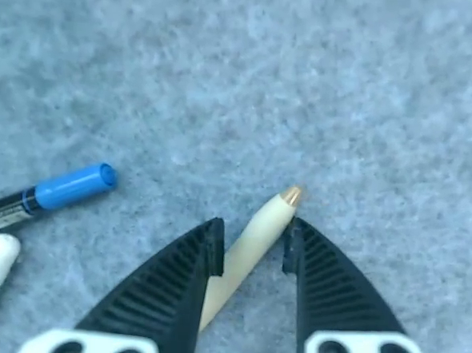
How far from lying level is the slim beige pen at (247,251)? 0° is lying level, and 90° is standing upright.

11°

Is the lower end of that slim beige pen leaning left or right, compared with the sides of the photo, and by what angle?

36° left

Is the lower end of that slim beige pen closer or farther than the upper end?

farther

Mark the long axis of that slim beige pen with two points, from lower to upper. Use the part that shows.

(194,325) and (295,185)

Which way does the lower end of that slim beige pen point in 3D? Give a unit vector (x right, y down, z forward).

x=-0.56, y=0.81, z=0.15

